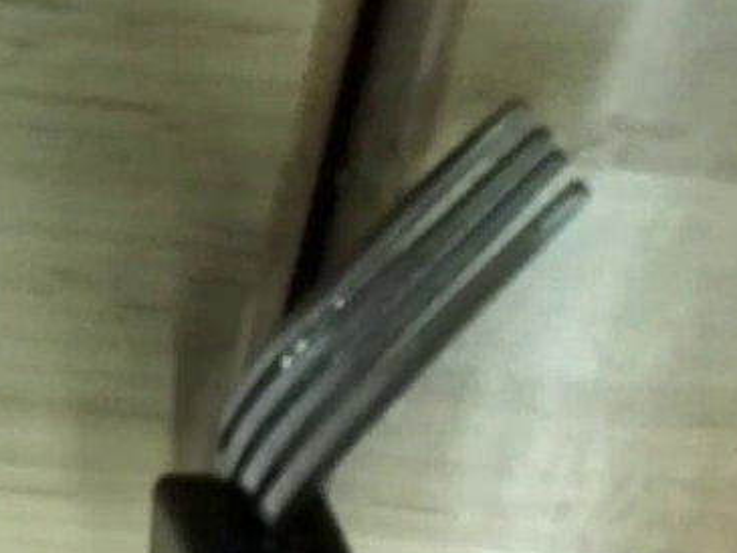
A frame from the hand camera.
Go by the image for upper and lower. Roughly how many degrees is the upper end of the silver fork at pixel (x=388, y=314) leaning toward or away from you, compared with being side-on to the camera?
3° away from me

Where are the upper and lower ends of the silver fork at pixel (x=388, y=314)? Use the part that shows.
(x=553, y=128) and (x=235, y=487)

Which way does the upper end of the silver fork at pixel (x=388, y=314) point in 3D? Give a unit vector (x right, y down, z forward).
[0.65, -0.76, 0.07]

